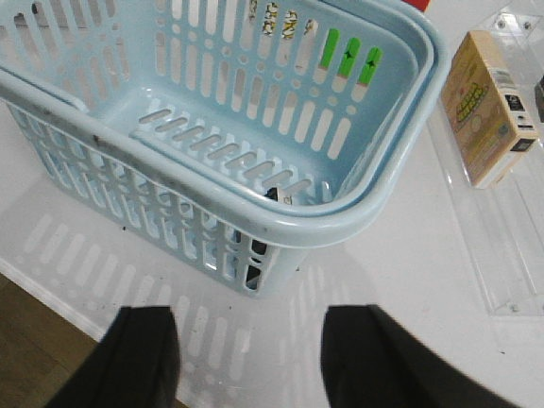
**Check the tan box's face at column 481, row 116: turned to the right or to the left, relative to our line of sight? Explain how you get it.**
Normal (right, down, forward): x=-0.99, y=-0.02, z=-0.17
Result: to the left

